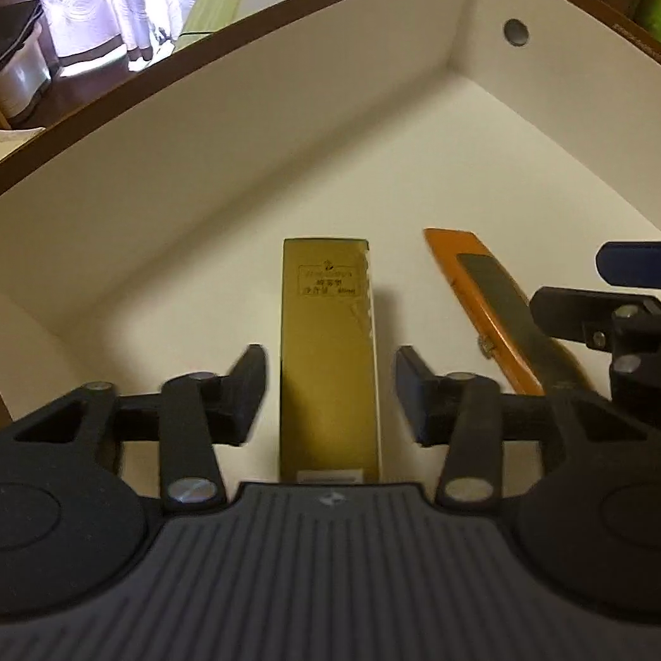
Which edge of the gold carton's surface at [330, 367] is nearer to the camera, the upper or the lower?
Lower
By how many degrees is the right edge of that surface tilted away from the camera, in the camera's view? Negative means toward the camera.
1
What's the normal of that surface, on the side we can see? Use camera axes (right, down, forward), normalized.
[0.02, -0.34, -0.94]
